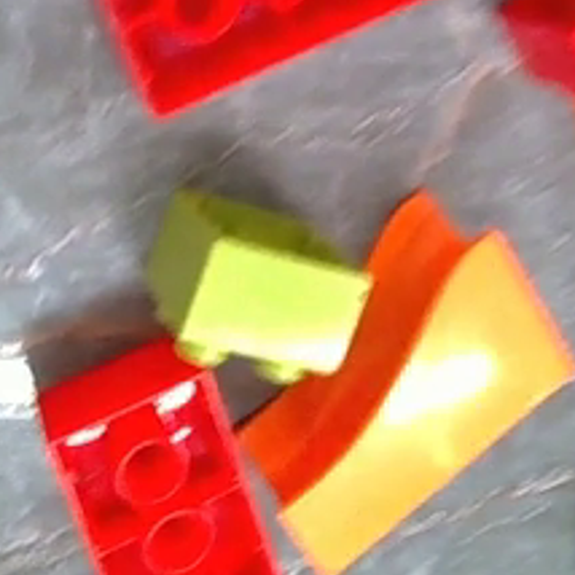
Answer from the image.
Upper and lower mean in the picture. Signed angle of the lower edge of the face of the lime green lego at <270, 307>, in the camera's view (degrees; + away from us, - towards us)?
23
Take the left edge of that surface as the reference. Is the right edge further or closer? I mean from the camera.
Further.
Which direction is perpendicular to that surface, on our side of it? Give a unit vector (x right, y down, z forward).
x=0.31, y=0.36, z=-0.88
